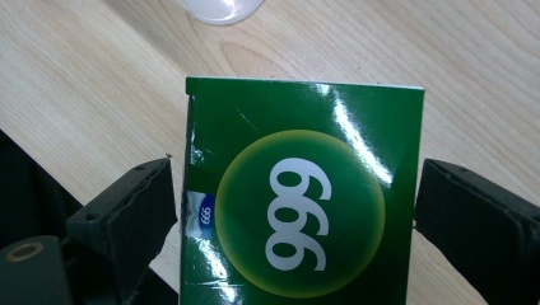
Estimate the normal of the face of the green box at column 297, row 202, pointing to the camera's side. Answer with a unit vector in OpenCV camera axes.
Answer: [-0.04, 0.01, -1.00]
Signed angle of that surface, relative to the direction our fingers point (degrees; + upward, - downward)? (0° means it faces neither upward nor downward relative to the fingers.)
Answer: 17
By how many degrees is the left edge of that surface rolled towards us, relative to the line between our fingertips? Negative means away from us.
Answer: -3
